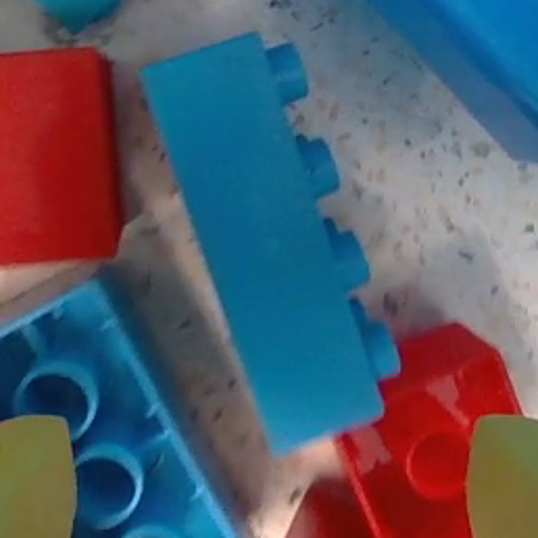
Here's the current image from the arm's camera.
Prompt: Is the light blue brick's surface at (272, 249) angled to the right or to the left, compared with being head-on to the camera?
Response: right

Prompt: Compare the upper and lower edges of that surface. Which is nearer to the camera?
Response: upper

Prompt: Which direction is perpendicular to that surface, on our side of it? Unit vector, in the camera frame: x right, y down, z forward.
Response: (0.13, 0.20, -0.97)

